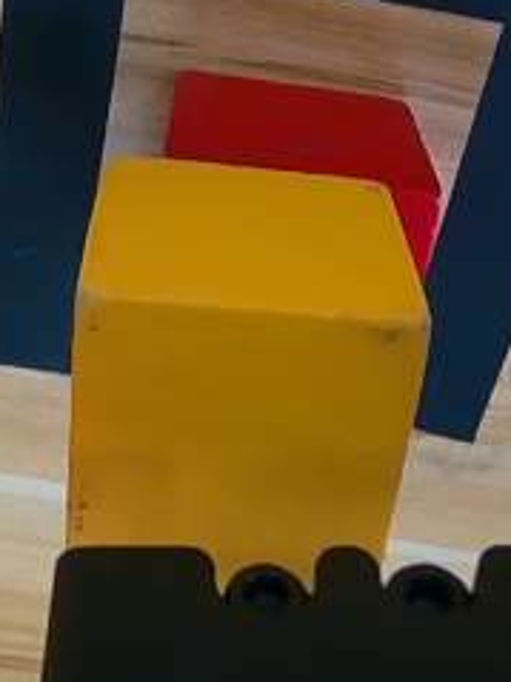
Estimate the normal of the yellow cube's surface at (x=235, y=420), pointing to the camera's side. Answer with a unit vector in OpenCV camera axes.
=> x=0.00, y=0.46, z=-0.89
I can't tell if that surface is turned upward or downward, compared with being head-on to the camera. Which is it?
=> down
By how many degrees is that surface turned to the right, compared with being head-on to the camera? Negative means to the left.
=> -1
